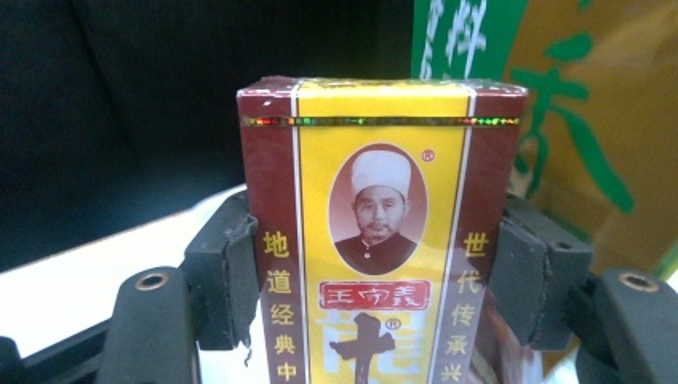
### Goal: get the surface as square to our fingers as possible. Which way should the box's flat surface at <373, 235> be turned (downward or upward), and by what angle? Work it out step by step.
Normal (right, down, forward): [0.00, 0.35, -0.94]
Fingers: [-0.01, -0.30, 0.96]
Result: turn it upward by 3 deg

